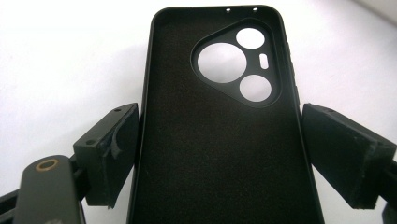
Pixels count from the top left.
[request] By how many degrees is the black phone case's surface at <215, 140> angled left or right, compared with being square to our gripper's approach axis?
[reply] Left by 1°.
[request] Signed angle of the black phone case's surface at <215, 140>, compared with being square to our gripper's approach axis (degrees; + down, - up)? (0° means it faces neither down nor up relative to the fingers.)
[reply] -43
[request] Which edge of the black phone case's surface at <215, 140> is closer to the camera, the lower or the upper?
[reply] The lower edge.
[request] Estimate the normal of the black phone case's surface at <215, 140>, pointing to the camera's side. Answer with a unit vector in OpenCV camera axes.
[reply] [-0.01, -0.44, -0.90]
